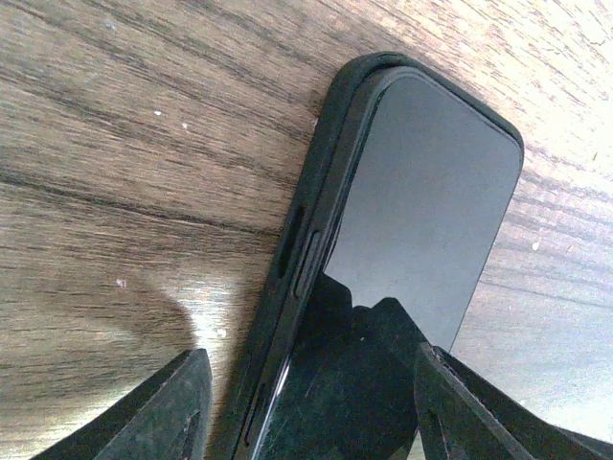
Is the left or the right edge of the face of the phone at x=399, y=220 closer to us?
the left edge
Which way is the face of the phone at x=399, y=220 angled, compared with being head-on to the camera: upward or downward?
downward
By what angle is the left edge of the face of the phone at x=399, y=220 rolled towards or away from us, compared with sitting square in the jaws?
towards us by 29°
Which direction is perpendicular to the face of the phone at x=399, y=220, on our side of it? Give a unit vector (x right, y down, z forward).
x=0.47, y=0.24, z=-0.85
